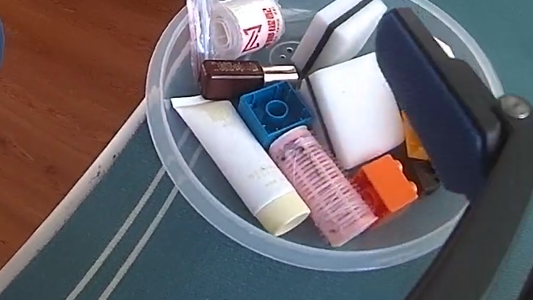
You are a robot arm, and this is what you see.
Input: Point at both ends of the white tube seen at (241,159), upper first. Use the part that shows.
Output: (192,86) and (292,229)
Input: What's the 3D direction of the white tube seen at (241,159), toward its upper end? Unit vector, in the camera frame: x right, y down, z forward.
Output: x=-0.53, y=-0.74, z=0.41
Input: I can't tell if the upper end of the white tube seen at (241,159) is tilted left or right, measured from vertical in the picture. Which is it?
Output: Left
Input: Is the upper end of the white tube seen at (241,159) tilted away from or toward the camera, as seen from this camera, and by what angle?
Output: Away by 26°
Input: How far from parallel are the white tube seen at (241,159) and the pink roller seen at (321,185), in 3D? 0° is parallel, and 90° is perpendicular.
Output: 8°
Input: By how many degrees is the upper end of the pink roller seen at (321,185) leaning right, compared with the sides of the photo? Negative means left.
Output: -36
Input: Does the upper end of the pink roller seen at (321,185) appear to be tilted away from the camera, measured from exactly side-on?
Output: Yes
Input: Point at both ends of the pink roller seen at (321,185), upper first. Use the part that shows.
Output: (284,133) and (357,235)
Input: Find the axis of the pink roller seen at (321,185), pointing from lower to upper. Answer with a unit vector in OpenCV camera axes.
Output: x=-0.51, y=-0.81, z=0.30
